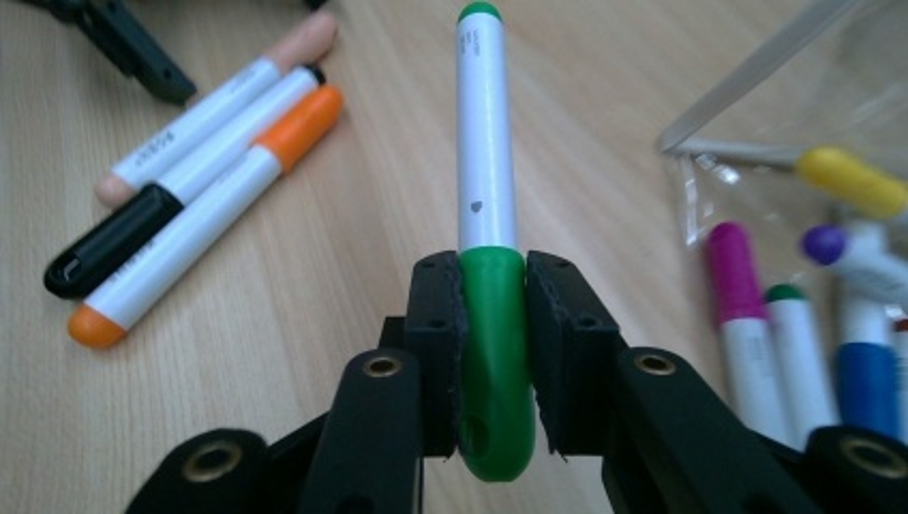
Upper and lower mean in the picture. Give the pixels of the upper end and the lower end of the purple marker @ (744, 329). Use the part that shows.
(725, 222) and (764, 445)
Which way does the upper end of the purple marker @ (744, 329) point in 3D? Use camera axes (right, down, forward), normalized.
[0.14, -0.86, 0.49]
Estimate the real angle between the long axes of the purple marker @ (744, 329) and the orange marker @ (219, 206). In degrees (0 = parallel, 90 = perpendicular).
20 degrees.
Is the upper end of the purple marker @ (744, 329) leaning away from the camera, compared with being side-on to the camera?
Yes.
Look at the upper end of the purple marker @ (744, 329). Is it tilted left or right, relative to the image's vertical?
Left.
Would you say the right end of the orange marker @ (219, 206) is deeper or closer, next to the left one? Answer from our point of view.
Deeper.
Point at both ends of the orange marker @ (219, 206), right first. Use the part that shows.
(338, 91) and (78, 341)
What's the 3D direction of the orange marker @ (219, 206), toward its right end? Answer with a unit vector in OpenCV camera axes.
[0.47, -0.74, 0.49]
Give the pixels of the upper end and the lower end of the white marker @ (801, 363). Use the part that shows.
(783, 284) and (821, 449)
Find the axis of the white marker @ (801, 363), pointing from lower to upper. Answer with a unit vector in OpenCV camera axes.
[0.17, -0.84, 0.52]
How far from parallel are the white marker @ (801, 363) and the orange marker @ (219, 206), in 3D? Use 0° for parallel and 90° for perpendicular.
18 degrees.
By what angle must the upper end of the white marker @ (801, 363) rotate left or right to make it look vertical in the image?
Turn it 13 degrees right.
